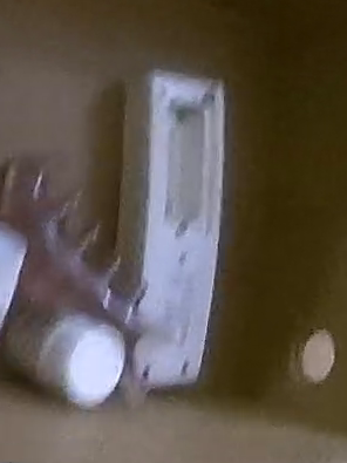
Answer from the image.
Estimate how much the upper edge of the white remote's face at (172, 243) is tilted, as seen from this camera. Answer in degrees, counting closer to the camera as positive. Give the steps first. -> Normal (right, down, forward): x=0.69, y=0.04, z=-0.72
Result: 4
